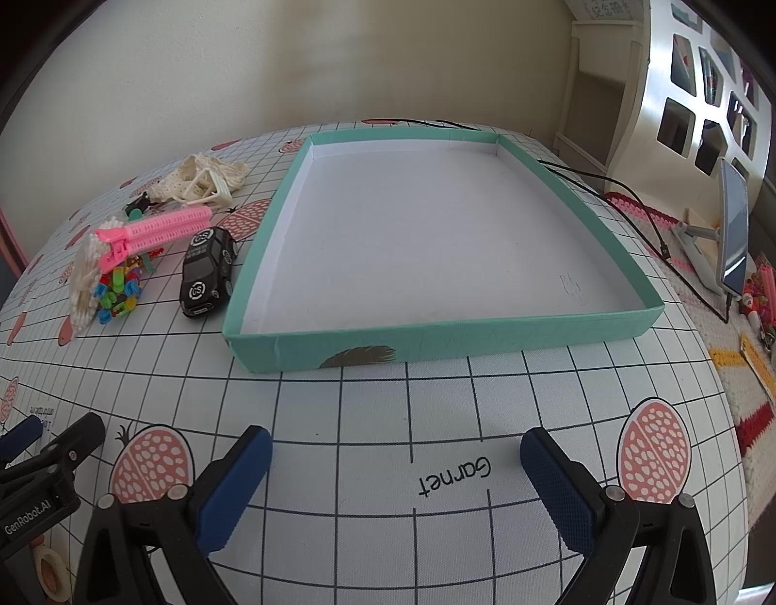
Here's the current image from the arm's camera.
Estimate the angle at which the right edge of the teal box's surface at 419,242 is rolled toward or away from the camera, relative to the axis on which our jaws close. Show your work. Normal (right, down, forward): [-0.02, -0.68, -0.74]
Line between the fingertips: [1.00, 0.00, -0.02]
Result: 0°
